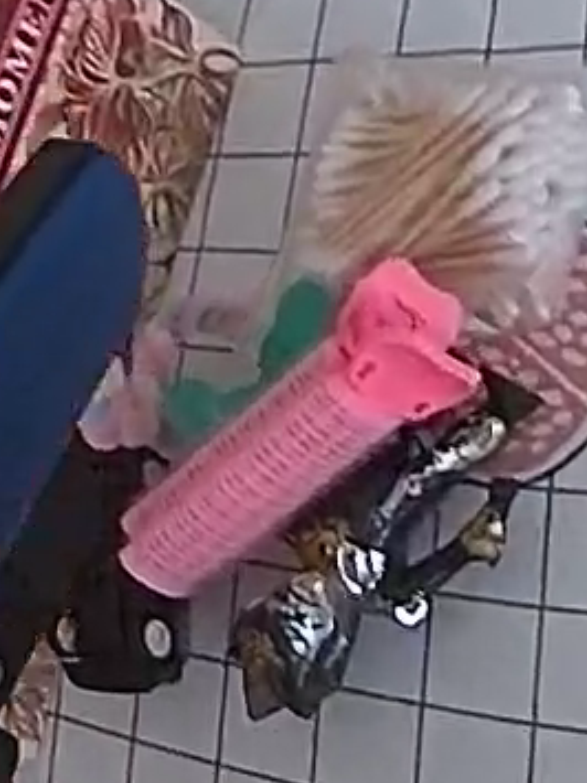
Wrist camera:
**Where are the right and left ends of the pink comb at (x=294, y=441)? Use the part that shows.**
(x=450, y=295) and (x=136, y=582)

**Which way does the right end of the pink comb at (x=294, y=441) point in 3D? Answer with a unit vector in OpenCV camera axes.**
x=0.66, y=-0.64, z=-0.40

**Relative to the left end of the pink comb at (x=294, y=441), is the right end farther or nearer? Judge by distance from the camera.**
nearer

